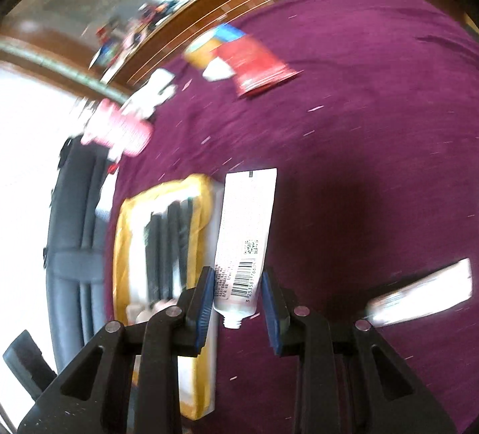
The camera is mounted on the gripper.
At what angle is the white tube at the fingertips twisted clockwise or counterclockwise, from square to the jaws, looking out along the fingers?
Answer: clockwise by 8 deg
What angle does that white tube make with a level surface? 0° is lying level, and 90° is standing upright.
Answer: 2 deg
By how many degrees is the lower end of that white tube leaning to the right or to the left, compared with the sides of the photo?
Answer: to the left by 8 deg
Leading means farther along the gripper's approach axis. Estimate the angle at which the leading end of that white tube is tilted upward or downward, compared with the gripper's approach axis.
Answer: upward by 69 deg
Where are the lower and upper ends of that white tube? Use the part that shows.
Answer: (x=230, y=328) and (x=252, y=164)
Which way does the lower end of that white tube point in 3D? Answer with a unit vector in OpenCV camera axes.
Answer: x=-0.13, y=0.98, z=-0.13
